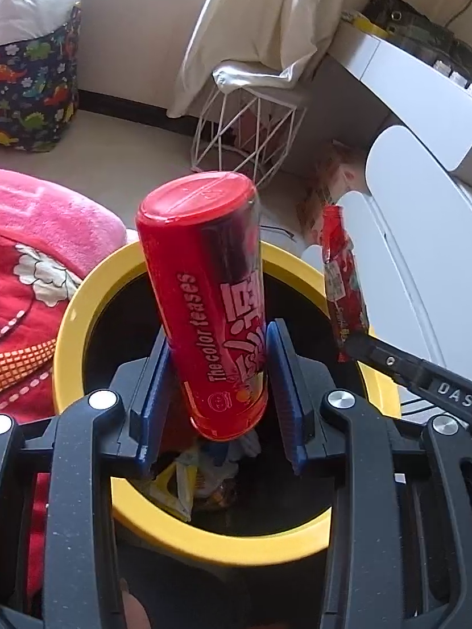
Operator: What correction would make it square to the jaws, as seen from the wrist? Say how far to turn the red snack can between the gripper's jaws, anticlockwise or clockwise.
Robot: turn it 7° clockwise
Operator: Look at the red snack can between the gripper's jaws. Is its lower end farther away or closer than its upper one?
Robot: farther away
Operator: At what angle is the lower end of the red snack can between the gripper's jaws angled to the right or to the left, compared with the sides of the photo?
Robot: 8° to the right
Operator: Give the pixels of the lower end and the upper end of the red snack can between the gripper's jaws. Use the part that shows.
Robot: (x=232, y=441) and (x=195, y=173)
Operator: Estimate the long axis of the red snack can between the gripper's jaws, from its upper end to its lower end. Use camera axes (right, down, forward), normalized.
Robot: (0.08, 0.81, 0.58)
